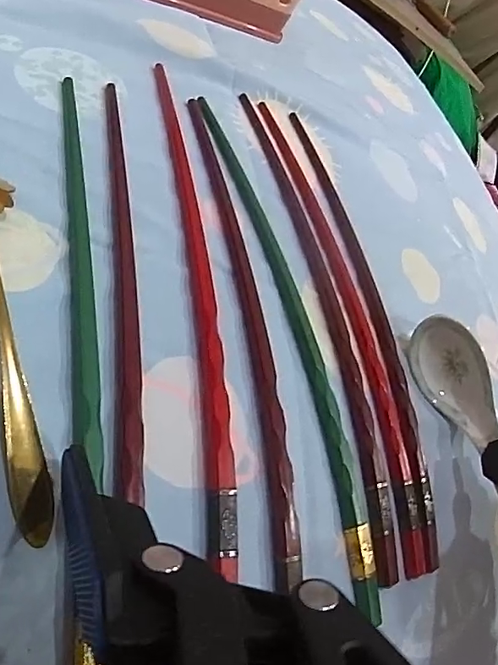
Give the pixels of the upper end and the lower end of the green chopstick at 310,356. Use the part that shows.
199,98 and 369,627
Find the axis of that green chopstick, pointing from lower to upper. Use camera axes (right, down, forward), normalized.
x=-0.30, y=-0.90, z=0.31
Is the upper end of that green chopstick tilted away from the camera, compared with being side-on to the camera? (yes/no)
yes
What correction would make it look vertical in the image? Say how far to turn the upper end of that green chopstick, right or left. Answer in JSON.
{"turn": "right", "degrees": 18}
